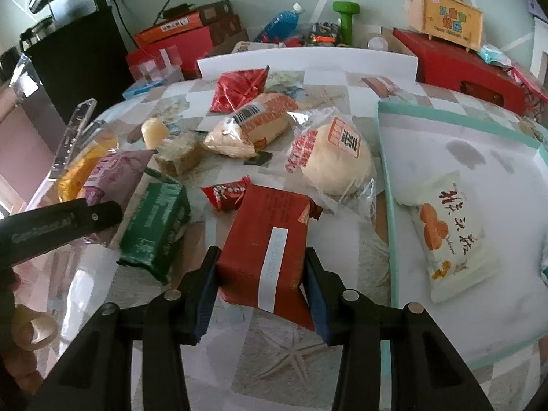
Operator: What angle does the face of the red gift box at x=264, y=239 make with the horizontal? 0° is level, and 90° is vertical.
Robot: 13 degrees
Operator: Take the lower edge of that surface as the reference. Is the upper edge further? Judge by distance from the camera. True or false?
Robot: True
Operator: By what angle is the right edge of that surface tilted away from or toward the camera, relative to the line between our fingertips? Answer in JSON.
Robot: {"direction": "toward", "degrees": 1}
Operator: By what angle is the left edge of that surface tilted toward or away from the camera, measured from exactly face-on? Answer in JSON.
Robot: {"direction": "none", "degrees": 0}
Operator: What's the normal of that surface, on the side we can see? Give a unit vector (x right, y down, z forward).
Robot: [0.03, -0.68, -0.73]
